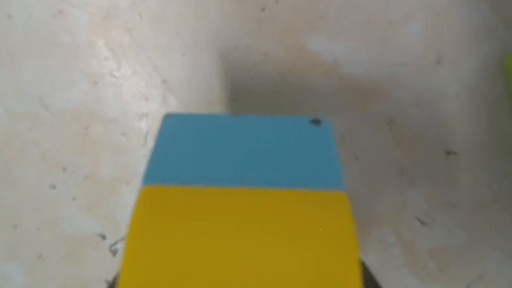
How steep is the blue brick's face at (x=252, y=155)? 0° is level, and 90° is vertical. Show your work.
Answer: Normal (right, down, forward): x=0.04, y=-0.71, z=-0.71
Up: x=-0.02, y=0.59, z=-0.81
Result: 82°
